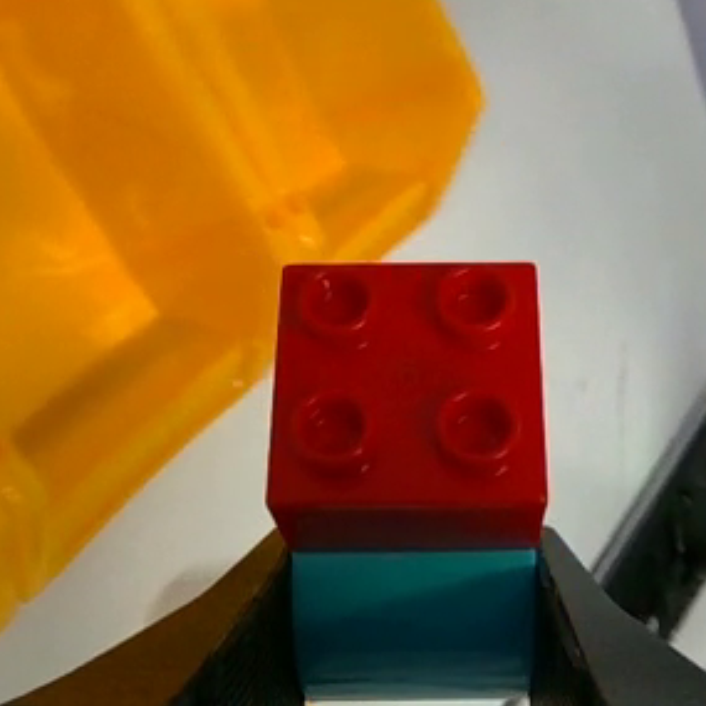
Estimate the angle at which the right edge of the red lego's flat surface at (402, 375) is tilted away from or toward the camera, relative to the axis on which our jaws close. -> away by 1 degree
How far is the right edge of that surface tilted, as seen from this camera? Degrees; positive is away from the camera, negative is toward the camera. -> -2
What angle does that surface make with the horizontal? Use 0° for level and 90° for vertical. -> 53 degrees
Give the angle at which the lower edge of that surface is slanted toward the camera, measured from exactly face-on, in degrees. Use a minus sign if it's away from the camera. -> 25
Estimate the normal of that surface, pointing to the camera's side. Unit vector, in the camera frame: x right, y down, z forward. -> x=-0.08, y=-0.44, z=-0.89
